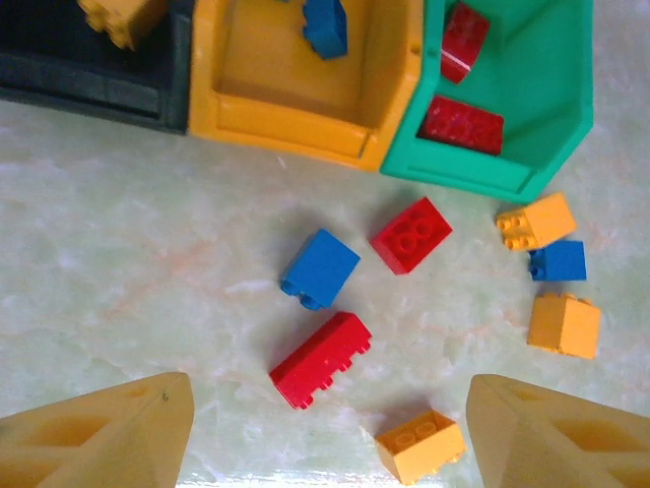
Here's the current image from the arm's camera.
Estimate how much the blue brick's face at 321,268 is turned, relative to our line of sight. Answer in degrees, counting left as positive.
-13
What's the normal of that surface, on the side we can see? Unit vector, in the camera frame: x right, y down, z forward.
x=0.24, y=-0.11, z=-0.96
